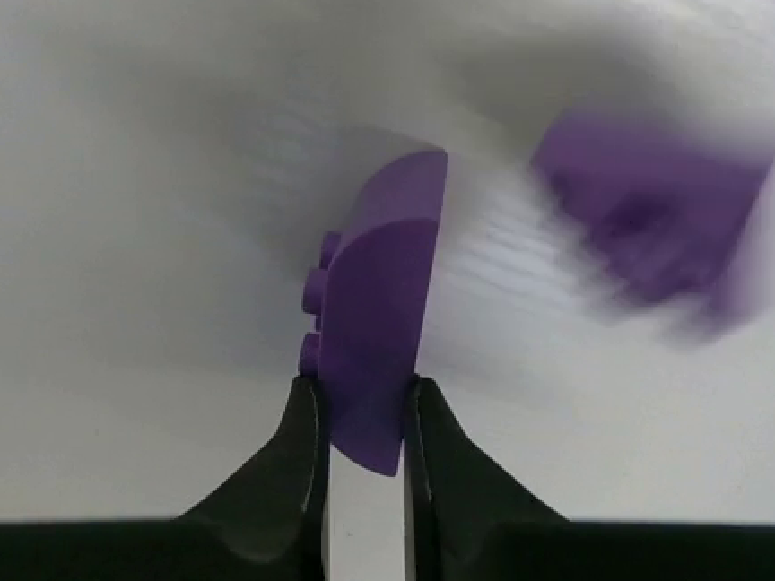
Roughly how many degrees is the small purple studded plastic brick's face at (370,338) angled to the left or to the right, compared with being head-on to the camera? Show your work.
Normal (right, down, forward): x=-0.04, y=0.47, z=-0.88
Result: left by 4 degrees
